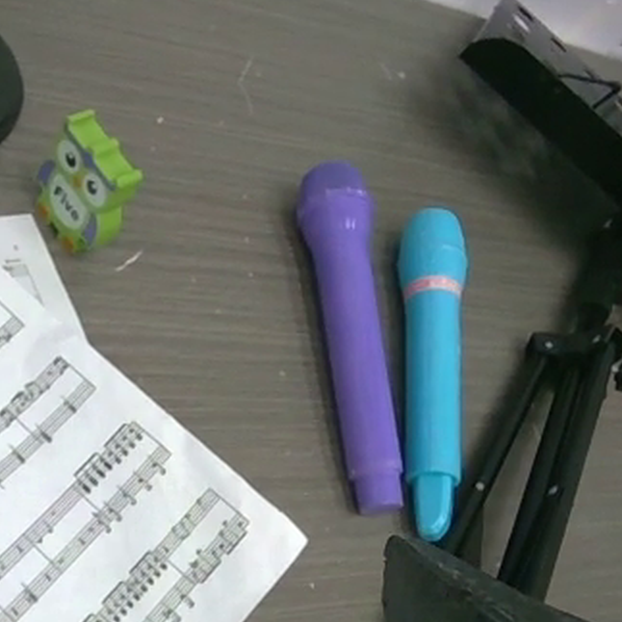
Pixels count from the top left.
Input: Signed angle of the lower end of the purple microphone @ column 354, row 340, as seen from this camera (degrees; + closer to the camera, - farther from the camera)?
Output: 26
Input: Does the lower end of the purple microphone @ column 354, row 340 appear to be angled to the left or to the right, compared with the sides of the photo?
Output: right
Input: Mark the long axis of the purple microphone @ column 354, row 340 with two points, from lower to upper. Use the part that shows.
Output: column 382, row 512 and column 324, row 163
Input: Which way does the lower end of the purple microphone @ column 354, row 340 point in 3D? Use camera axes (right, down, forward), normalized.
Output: x=0.14, y=0.88, z=-0.46
